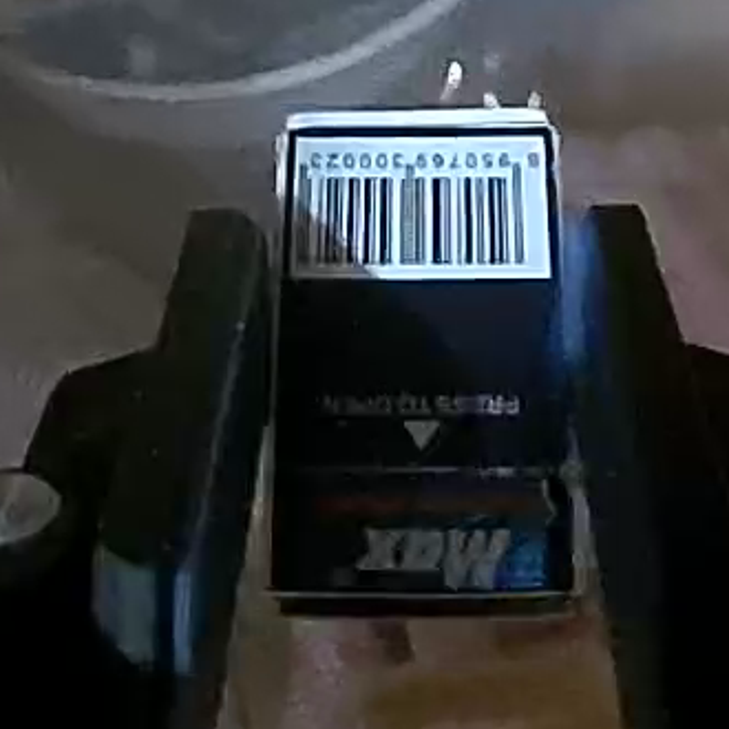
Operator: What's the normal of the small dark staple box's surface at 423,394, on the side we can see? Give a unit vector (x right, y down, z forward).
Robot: x=-0.10, y=-0.19, z=-0.98
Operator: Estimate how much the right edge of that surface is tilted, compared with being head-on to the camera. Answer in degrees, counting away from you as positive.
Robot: -3
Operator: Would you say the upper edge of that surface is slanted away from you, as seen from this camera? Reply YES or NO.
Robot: YES
